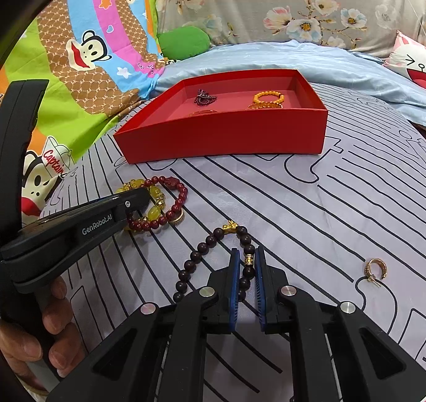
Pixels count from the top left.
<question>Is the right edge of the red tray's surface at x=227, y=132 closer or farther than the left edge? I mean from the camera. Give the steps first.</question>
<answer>Normal (right, down, forward): [-0.19, 0.79, -0.58]
Result: Closer.</answer>
